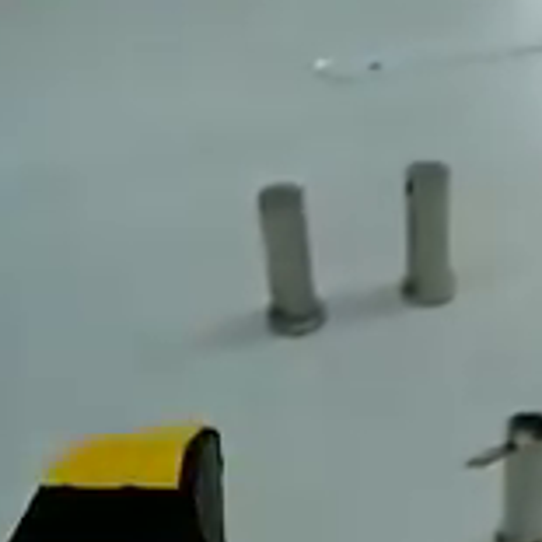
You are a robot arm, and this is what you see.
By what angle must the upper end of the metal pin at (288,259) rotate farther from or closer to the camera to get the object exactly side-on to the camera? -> turn it farther from the camera by 36 deg
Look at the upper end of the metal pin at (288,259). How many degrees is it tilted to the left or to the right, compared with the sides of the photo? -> left by 8 deg
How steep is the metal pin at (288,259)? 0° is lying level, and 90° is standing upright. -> 89 deg
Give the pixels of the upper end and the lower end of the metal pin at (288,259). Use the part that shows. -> (278,183) and (299,334)
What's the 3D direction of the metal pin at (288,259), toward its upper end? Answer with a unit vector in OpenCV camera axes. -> [-0.12, -0.80, -0.59]
